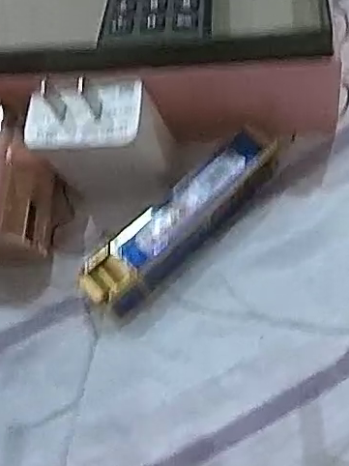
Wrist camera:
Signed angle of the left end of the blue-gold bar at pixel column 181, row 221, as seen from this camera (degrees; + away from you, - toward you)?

-6

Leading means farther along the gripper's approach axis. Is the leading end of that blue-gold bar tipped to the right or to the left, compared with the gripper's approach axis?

right

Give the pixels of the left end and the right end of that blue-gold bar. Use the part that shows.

column 89, row 301 and column 270, row 136

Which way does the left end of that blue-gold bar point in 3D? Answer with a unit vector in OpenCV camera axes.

x=-0.73, y=0.68, z=-0.08

